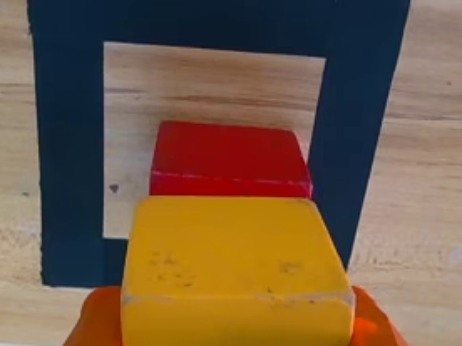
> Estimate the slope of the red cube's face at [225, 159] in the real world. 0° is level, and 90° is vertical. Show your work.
Normal (right, down, forward): (0.09, -0.93, -0.36)
Up: (0.03, 0.39, -0.92)
Result: 89°
